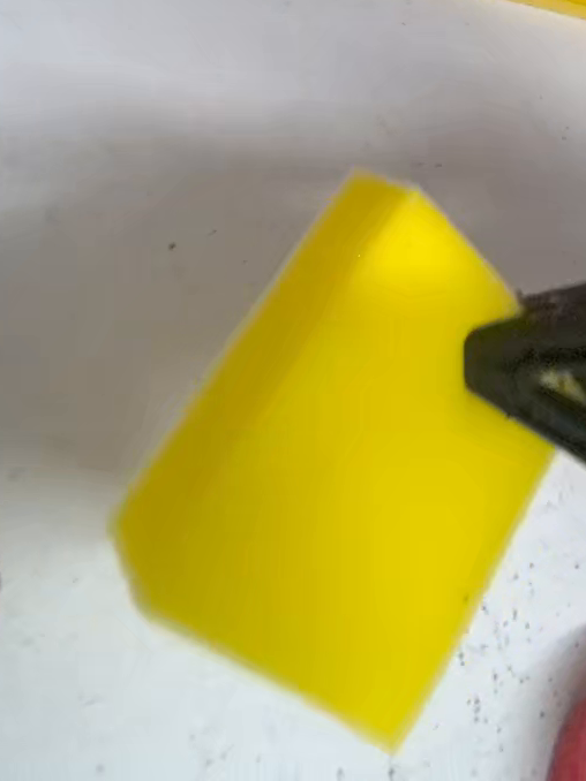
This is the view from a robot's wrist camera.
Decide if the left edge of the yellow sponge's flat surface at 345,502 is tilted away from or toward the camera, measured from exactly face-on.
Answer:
Toward the camera.
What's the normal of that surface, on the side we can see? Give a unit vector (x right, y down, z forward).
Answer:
[0.40, 0.29, -0.87]
